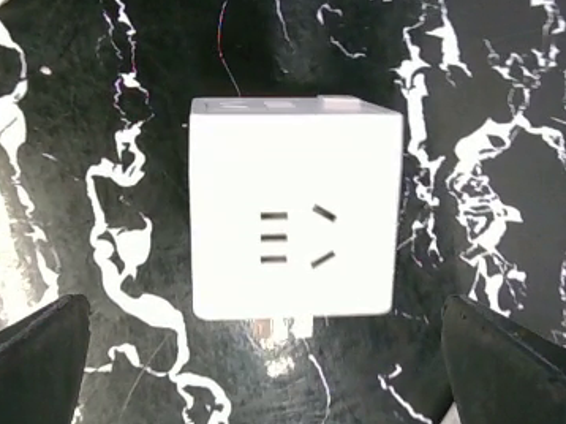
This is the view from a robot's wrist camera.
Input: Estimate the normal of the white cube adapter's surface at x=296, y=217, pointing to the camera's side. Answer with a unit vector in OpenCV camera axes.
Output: x=0.13, y=0.26, z=-0.96
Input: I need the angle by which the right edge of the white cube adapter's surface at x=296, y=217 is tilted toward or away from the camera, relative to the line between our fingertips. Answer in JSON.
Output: {"direction": "away", "degrees": 7}
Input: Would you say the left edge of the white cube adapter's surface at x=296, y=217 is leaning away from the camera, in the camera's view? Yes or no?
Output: No.
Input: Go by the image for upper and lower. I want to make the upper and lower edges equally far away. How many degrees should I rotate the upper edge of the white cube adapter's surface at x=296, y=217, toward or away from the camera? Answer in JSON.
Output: {"turn": "away", "degrees": 16}
